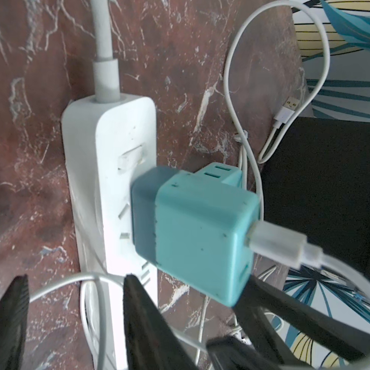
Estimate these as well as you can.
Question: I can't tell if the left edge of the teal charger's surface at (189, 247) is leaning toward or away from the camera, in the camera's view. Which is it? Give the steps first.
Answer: Normal (right, down, forward): x=-0.42, y=0.41, z=-0.81
Result: away

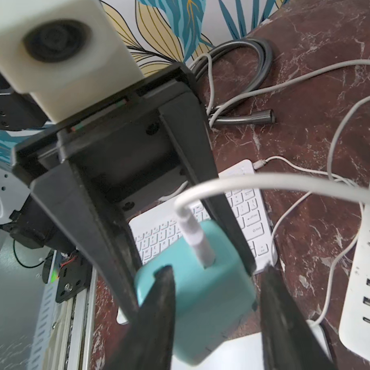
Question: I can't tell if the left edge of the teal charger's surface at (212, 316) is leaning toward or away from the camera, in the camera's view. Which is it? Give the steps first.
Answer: Normal (right, down, forward): x=0.27, y=0.51, z=-0.82
Result: toward

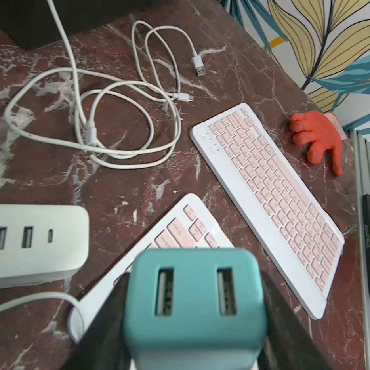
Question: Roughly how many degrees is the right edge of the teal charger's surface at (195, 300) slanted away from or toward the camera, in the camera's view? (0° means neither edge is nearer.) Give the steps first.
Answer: Normal (right, down, forward): x=0.00, y=-0.62, z=-0.79
Result: away by 2 degrees

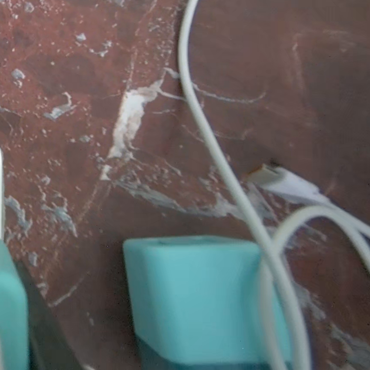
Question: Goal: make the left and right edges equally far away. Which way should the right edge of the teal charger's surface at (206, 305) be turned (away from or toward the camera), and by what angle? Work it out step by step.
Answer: Normal (right, down, forward): x=0.45, y=-0.15, z=-0.88
Result: turn it toward the camera by 28 degrees

